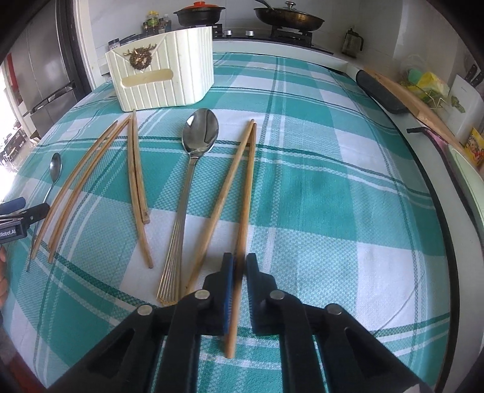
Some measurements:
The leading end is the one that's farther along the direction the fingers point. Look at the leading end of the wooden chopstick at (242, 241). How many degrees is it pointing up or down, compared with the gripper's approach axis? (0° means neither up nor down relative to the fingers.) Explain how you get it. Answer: Ends: upper (254, 123); lower (228, 358)
Axis, lower to upper (right, down, forward): x=0.10, y=-0.81, z=0.58
Fingers: x=-0.02, y=-0.19, z=0.98
Result: Up by 43 degrees.
